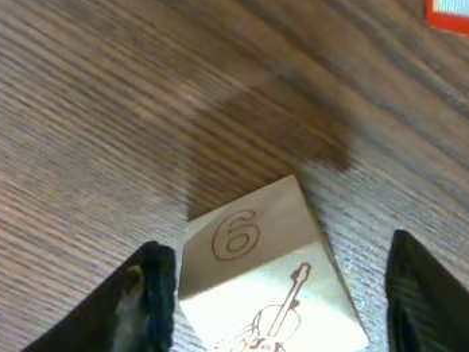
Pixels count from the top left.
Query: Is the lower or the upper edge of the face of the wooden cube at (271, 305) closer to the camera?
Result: the upper edge
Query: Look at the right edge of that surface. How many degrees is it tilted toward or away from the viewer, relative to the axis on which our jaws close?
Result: away from the viewer by 5°
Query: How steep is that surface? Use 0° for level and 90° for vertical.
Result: 7°
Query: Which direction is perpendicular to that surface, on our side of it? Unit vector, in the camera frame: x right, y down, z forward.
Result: x=0.03, y=0.30, z=-0.95
